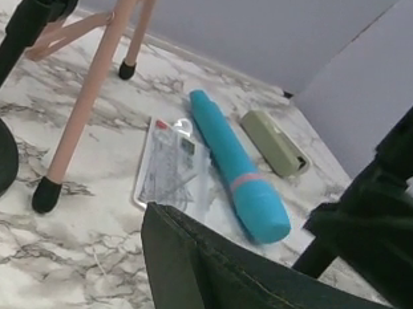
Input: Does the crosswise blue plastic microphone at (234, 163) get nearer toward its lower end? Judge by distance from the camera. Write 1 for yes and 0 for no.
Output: 1
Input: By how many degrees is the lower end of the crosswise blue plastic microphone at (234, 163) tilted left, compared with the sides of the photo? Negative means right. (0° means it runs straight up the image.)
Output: -29
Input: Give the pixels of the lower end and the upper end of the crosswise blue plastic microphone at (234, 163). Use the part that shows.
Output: (276, 241) and (194, 91)
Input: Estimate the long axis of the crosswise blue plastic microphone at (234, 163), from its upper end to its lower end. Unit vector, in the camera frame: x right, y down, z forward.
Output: x=0.32, y=0.67, z=-0.67
